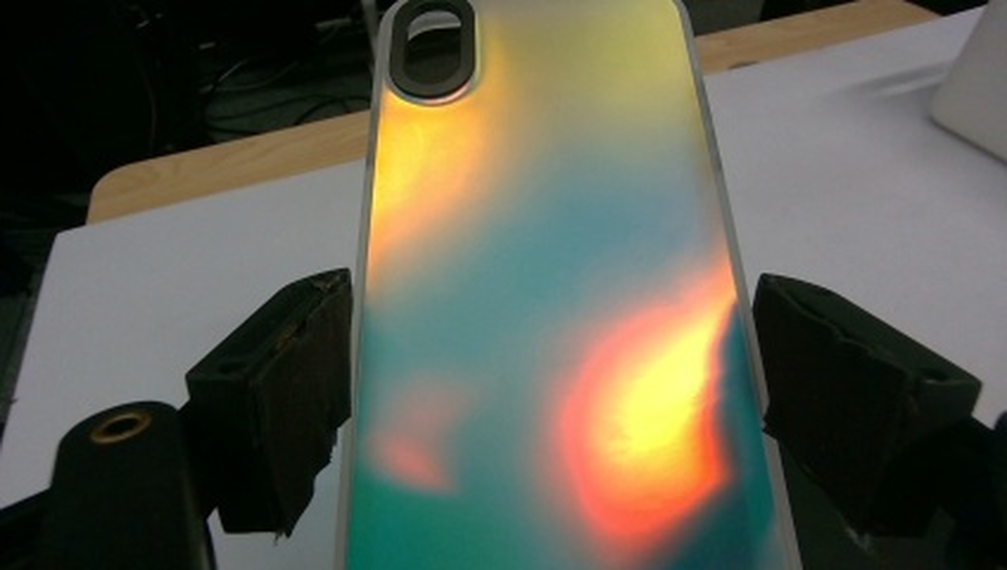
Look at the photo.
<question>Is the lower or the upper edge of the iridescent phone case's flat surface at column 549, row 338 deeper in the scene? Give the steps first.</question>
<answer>Normal (right, down, forward): (0.01, -0.26, -0.97)
Result: The upper edge</answer>
